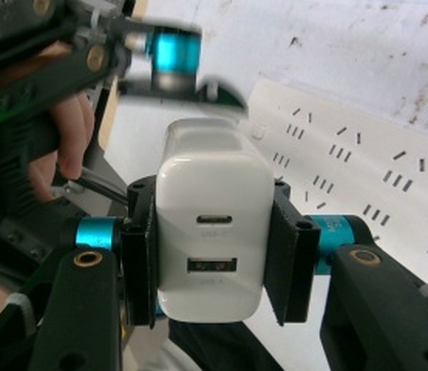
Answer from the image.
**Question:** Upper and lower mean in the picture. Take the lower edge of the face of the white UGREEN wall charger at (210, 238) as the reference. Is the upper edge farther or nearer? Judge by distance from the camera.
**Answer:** nearer

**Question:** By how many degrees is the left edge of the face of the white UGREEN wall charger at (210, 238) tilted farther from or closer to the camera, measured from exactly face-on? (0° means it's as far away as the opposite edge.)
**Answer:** 6 degrees closer to the camera

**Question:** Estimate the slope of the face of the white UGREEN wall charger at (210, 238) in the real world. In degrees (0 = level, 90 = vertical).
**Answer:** 54 degrees

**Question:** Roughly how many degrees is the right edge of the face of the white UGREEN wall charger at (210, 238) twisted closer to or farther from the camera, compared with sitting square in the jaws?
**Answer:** 1 degree closer to the camera

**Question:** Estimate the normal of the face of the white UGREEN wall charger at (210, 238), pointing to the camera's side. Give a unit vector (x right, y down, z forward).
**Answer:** x=0.10, y=0.29, z=-0.95

